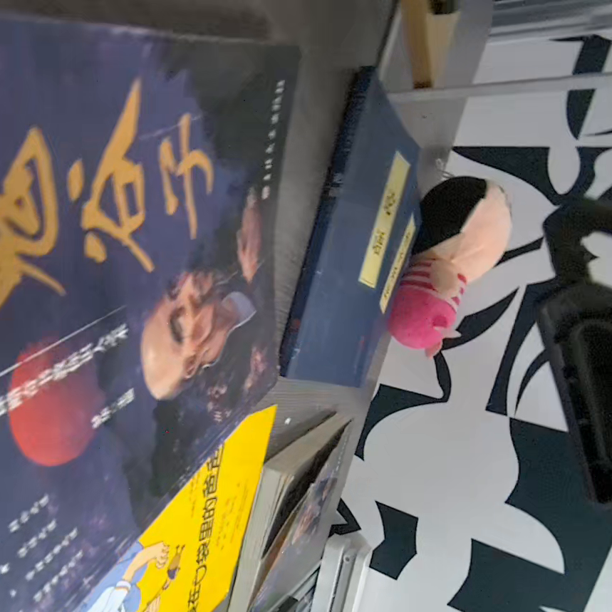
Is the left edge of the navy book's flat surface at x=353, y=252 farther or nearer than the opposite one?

nearer

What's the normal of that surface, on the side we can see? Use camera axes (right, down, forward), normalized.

(0.90, 0.17, -0.41)

